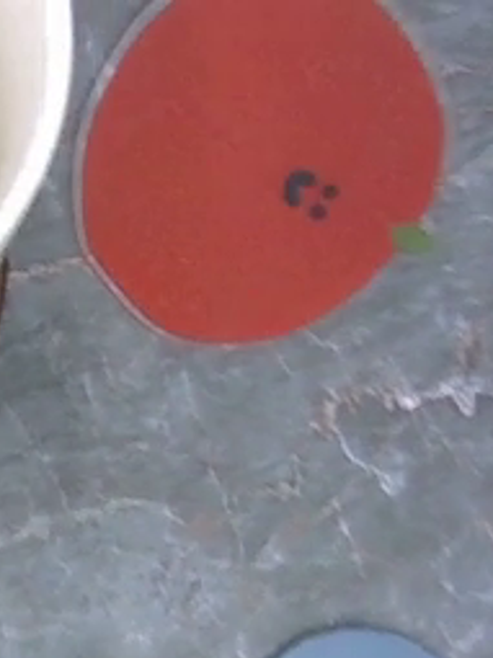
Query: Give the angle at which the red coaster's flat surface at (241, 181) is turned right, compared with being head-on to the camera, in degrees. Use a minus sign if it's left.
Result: 17
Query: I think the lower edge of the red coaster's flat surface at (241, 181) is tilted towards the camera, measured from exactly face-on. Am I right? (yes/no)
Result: Yes.
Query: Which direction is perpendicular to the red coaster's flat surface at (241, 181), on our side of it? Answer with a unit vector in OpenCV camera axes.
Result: [0.30, -0.15, -0.94]
